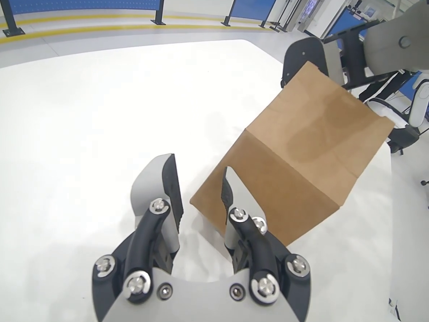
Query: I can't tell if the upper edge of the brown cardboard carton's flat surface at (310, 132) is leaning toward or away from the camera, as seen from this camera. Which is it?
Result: Away from the camera
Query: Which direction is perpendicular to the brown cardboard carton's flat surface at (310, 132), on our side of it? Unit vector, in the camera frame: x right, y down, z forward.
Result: x=-0.02, y=-0.24, z=-0.97
